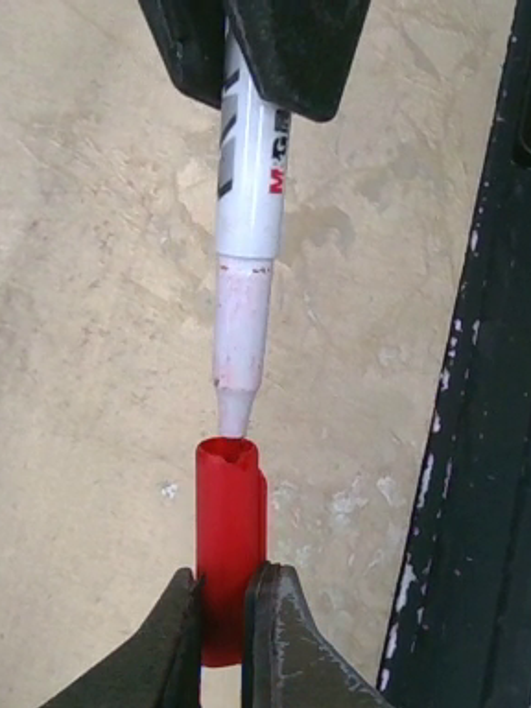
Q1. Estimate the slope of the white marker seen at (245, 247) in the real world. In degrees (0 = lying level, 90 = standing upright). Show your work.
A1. Ends: upper (257, 36); lower (235, 436)
Axis, lower to upper (right, down, forward): (0.07, -0.97, -0.24)
Up: (0.07, -0.36, -0.93)
Result: 35°

